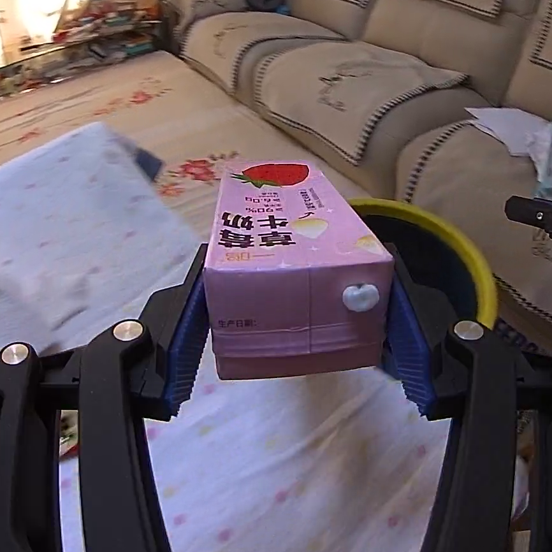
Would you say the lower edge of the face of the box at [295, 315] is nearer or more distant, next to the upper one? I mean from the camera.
more distant
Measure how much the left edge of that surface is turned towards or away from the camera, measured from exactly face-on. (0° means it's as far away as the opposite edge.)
towards by 4°
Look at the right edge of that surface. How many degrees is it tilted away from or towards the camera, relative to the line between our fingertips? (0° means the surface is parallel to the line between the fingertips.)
away by 2°
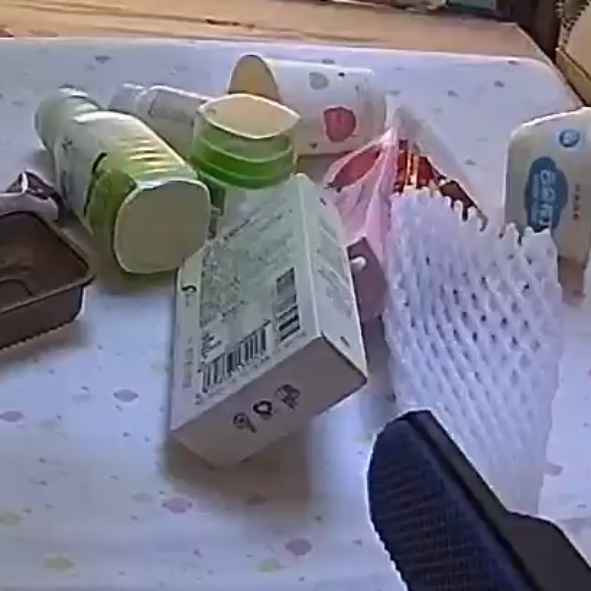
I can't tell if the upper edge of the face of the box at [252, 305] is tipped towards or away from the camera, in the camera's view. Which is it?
away
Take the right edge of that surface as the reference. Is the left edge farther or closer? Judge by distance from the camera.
farther
